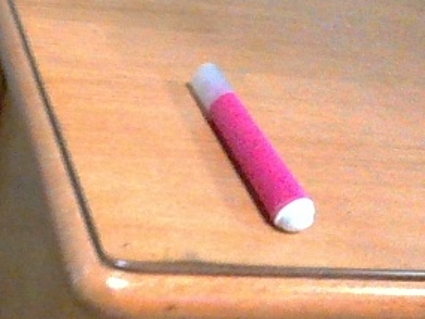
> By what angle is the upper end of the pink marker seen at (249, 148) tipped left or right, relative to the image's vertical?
34 deg left.
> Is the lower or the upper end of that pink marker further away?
The upper end.
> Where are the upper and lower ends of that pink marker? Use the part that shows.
(196, 69) and (303, 229)
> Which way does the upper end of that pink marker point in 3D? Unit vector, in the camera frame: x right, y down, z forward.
[-0.29, -0.51, 0.81]
